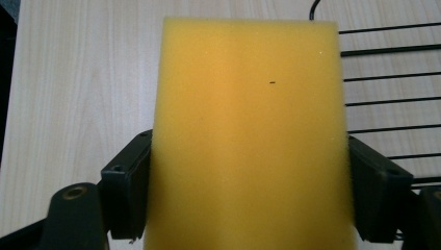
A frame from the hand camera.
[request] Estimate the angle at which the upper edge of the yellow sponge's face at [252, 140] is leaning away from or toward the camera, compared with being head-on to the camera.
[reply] 6° away from the camera
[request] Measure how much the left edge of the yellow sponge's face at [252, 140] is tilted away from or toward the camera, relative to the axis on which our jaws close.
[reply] 1° away from the camera
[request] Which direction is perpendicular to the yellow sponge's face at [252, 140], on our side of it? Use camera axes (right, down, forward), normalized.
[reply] [0.00, -0.17, -0.99]
